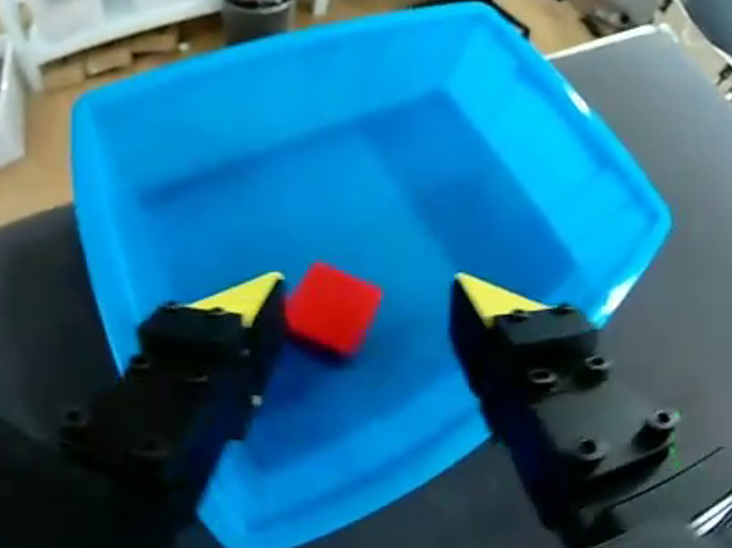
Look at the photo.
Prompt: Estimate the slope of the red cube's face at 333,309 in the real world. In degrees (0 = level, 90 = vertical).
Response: 0 deg

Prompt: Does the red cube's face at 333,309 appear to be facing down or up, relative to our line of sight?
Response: up

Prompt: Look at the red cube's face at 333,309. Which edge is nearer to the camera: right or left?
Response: the left edge

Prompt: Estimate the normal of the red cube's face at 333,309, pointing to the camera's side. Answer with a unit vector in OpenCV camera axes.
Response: x=0.21, y=-0.28, z=-0.94

